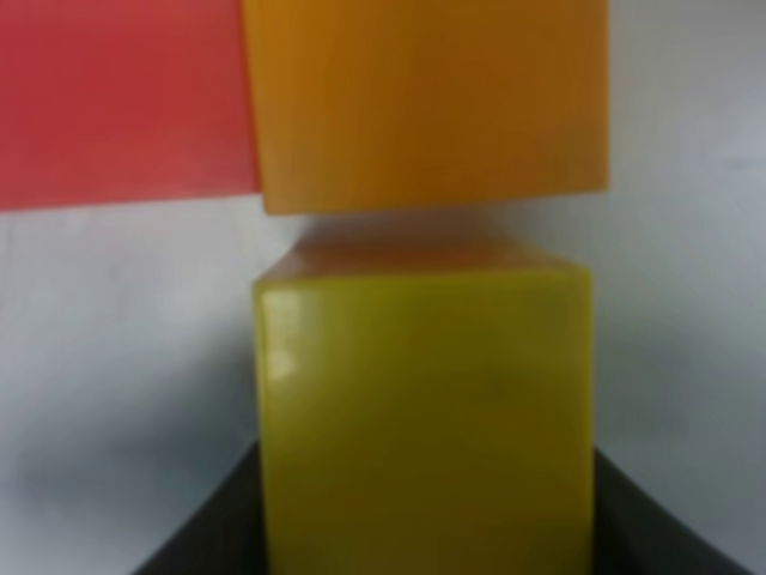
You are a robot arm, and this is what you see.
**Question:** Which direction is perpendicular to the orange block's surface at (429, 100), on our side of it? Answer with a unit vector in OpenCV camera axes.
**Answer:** x=0.02, y=0.16, z=-0.99

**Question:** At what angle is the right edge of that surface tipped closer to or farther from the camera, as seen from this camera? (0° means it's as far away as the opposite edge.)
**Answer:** 4° farther

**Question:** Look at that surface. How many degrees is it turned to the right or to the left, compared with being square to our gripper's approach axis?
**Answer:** 1° left

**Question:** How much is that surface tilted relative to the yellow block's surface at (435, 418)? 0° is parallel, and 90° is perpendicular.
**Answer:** 3°

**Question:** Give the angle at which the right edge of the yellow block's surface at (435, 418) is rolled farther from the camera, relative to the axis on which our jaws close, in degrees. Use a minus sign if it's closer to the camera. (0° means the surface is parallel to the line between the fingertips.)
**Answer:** -2

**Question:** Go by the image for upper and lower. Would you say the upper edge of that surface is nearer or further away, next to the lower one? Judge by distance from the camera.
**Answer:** nearer

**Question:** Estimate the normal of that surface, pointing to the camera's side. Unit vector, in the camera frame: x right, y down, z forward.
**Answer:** x=0.00, y=0.20, z=-0.98

